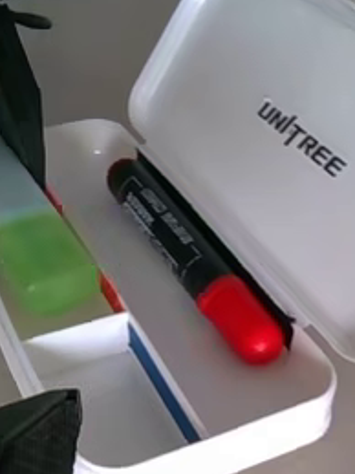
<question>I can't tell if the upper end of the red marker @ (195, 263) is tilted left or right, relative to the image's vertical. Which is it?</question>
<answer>Left</answer>
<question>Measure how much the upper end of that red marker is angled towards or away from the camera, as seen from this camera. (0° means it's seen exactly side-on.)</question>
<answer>Away by 45 degrees</answer>
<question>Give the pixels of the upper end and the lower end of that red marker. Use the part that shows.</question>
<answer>(114, 163) and (274, 360)</answer>
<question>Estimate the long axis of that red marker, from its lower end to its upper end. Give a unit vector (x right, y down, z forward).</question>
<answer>[-0.44, -0.54, 0.72]</answer>
